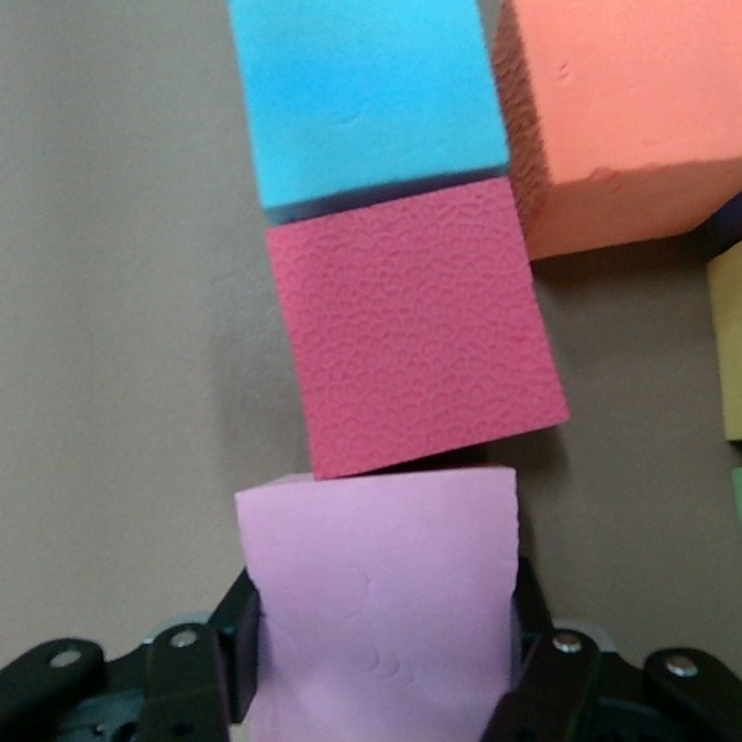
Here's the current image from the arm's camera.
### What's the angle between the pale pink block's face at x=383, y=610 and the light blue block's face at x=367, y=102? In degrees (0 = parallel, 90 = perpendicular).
1 degree

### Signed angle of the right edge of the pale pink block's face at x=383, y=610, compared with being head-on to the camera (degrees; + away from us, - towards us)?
-6

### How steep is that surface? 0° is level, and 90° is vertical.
2 degrees

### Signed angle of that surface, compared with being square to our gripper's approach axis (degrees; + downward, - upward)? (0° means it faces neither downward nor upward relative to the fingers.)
-11

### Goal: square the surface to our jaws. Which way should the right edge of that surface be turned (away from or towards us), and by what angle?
turn it away from us by 1 degree

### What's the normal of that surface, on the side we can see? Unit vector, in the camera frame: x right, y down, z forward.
(-0.12, -0.11, -0.99)

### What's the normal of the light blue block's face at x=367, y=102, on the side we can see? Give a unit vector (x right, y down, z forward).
(-0.10, -0.12, -0.99)

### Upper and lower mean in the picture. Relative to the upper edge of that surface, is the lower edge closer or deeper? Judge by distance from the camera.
closer

